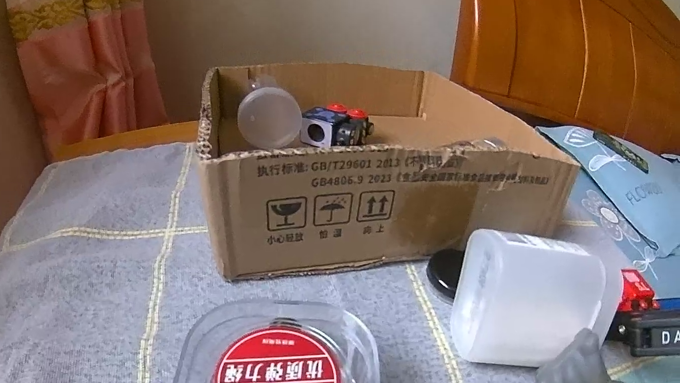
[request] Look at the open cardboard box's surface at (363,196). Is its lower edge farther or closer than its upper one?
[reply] farther
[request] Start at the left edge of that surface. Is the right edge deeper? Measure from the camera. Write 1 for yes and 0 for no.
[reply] 1
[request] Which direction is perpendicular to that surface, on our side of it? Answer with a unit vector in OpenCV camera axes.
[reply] (0.30, 0.50, -0.81)
